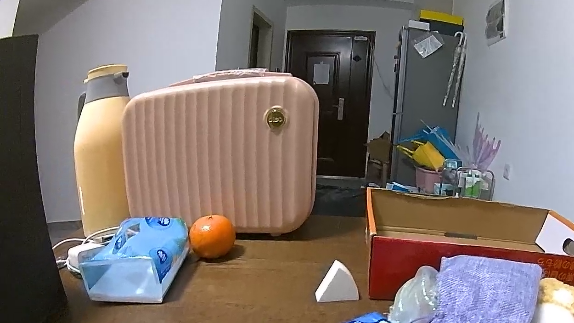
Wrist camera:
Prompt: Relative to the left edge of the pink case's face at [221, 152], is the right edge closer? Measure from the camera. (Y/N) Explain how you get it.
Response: Normal (right, down, forward): x=-0.16, y=0.14, z=-0.98
Result: Y

